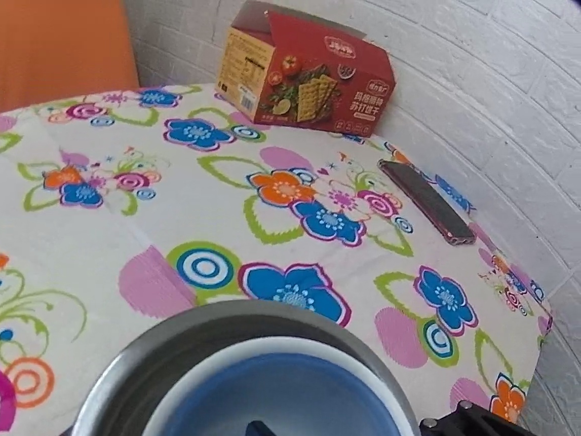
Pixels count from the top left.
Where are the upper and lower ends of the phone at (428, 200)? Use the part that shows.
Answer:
(383, 156) and (469, 247)
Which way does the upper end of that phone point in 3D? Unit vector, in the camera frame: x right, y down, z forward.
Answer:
x=-0.51, y=-0.64, z=0.57
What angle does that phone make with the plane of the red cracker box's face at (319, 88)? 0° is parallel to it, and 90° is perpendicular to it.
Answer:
88 degrees
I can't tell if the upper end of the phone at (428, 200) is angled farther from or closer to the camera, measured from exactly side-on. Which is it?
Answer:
farther
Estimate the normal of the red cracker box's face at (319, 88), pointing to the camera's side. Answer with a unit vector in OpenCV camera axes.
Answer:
x=0.49, y=0.63, z=-0.60
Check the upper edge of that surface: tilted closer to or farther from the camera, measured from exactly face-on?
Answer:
closer
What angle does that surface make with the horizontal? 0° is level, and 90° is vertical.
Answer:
89 degrees
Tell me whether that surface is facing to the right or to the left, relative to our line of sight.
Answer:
right
